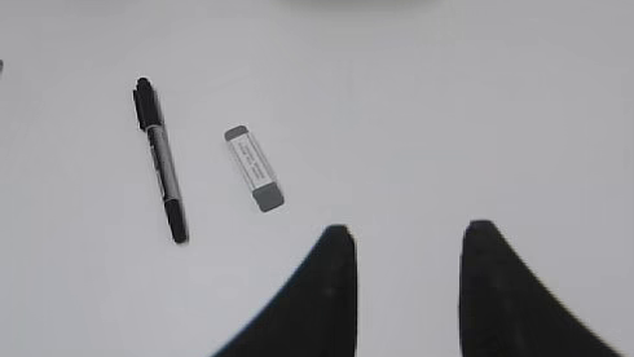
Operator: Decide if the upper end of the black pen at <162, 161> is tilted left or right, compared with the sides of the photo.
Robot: Left.
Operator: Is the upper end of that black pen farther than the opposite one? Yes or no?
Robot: Yes.
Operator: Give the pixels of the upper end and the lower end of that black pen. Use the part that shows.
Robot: <141, 78> and <182, 242>
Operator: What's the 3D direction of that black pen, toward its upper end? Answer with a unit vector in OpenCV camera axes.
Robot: x=-0.32, y=-0.75, z=0.58
